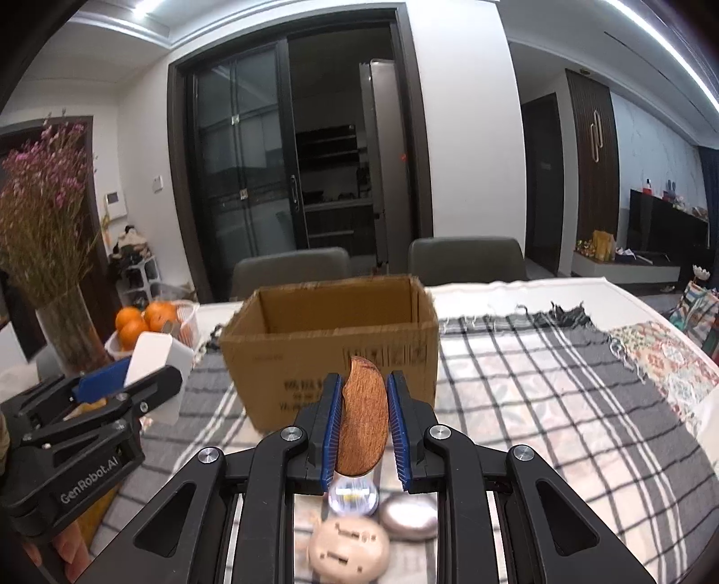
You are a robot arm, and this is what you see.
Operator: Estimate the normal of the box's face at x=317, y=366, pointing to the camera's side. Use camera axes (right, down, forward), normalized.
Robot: x=-0.02, y=0.38, z=-0.92
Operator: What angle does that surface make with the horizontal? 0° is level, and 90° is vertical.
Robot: 89°
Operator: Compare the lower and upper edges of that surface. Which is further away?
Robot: The lower edge
